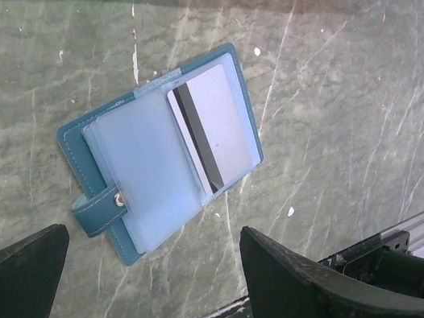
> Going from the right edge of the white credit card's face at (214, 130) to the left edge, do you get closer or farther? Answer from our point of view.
closer
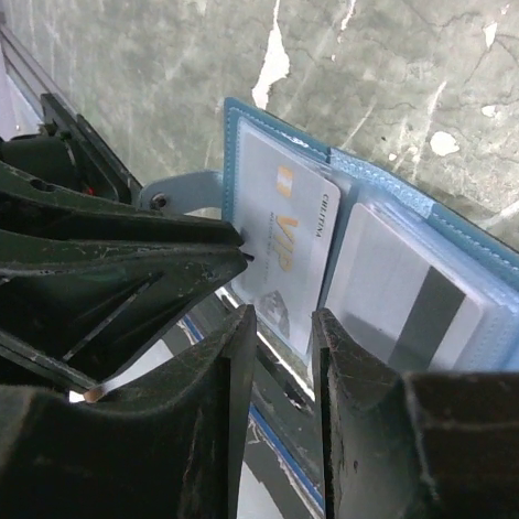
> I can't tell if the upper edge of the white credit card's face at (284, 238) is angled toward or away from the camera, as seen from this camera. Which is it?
toward
